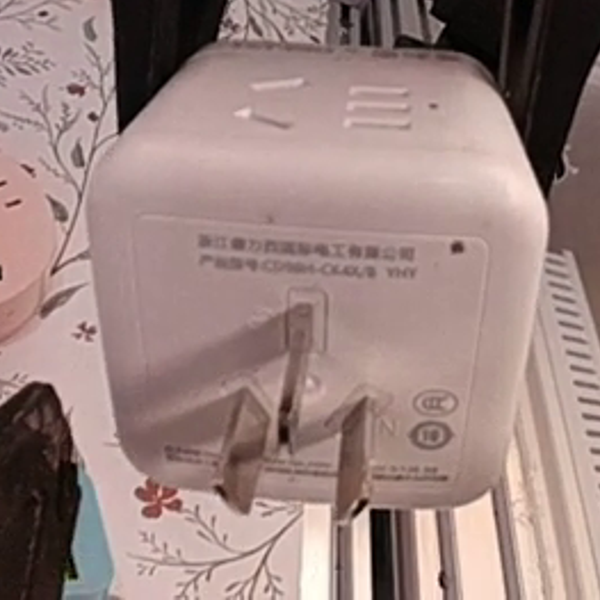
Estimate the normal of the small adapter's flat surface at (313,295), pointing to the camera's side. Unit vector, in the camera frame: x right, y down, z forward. x=-0.11, y=0.55, z=-0.83
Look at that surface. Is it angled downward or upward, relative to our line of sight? Downward.
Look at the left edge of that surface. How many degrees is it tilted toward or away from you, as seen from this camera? 6° away from me.
